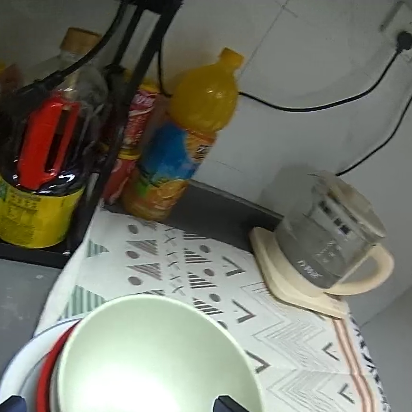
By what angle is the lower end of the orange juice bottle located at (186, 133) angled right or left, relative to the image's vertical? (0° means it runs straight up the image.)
Left by 29 deg.
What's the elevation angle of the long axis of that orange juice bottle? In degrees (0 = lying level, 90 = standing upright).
83 deg.
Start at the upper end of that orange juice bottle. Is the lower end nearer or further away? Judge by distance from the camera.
Further away.
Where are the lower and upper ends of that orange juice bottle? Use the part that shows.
(140, 218) and (232, 50)
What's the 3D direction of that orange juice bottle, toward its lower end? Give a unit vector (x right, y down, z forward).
(-0.50, 0.78, 0.37)
